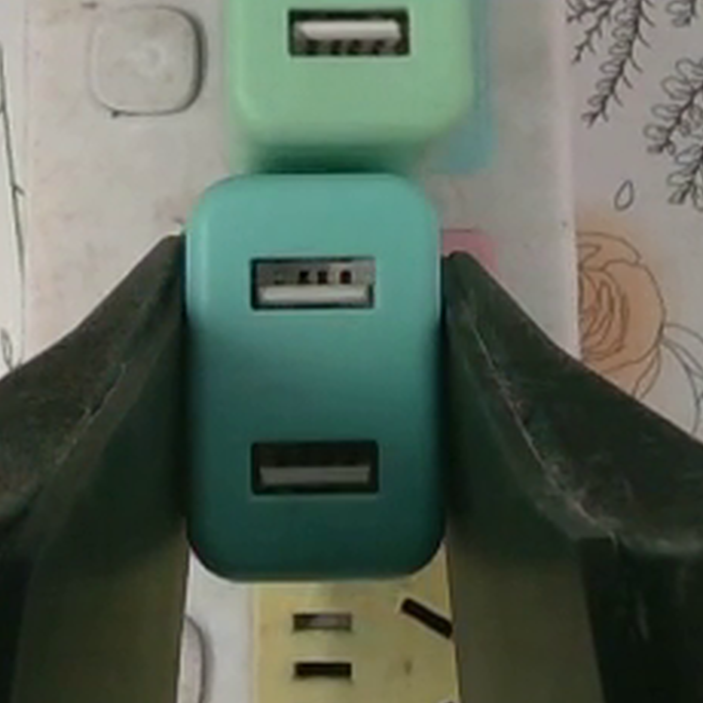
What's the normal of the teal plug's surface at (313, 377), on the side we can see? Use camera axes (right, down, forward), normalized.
x=-0.01, y=0.07, z=-1.00
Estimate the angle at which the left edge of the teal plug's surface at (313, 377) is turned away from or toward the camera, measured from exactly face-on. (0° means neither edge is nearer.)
away by 2°
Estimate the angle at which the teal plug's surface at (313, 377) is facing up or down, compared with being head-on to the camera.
down by 5°
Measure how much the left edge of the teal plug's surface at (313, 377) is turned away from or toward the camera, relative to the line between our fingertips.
away by 1°
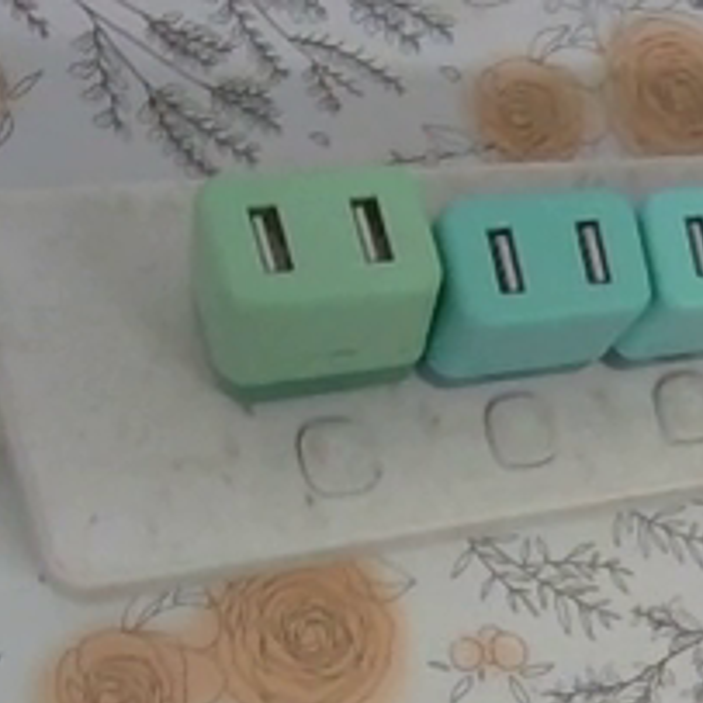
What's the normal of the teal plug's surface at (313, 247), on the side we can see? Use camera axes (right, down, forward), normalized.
x=0.12, y=-0.37, z=-0.92
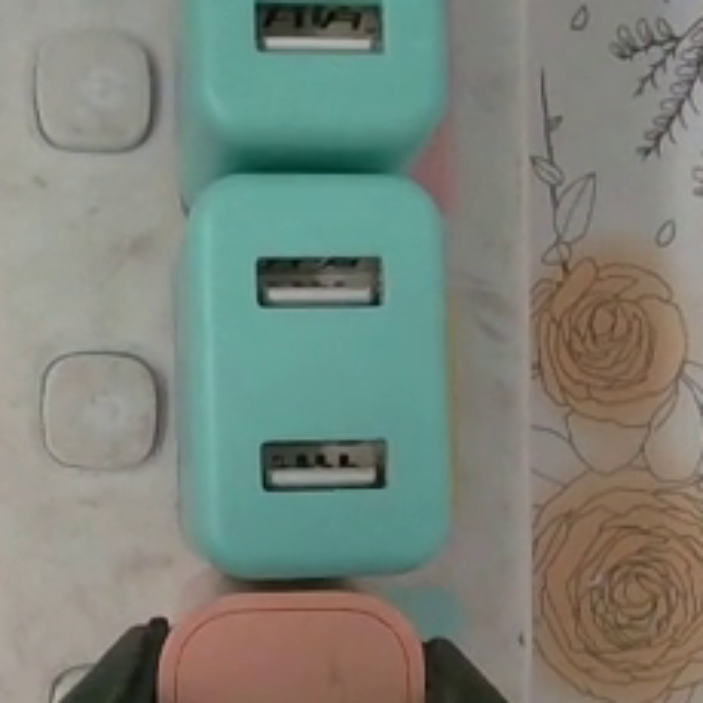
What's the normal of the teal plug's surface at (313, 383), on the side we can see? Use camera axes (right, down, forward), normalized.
x=0.16, y=-0.10, z=-0.98
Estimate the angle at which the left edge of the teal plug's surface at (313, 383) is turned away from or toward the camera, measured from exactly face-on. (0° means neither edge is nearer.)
toward by 7°
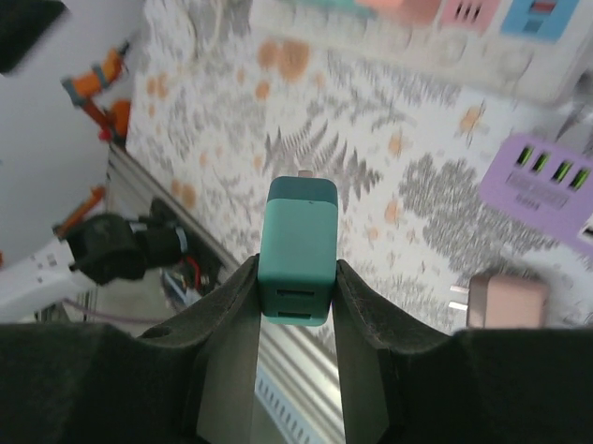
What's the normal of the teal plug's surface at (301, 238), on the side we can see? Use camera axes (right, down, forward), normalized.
x=0.06, y=-0.44, z=-0.89
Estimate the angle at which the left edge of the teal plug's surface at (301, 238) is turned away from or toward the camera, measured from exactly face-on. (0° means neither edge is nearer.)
toward by 4°
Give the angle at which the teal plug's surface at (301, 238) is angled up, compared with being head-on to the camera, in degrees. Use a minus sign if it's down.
24
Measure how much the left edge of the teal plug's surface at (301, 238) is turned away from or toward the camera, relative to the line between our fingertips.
toward by 4°
